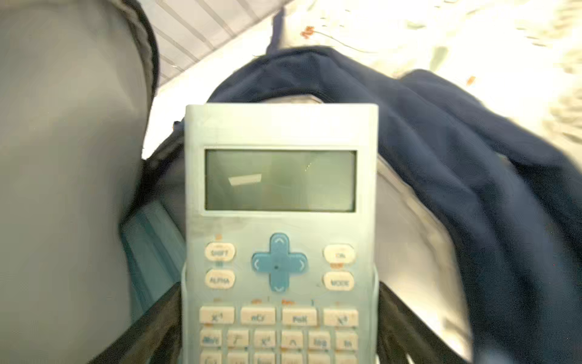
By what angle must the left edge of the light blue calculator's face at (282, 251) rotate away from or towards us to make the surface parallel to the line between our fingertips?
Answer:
Turn it towards us by 2°
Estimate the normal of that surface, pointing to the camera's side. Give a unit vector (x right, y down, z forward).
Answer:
(0.03, 0.05, -1.00)
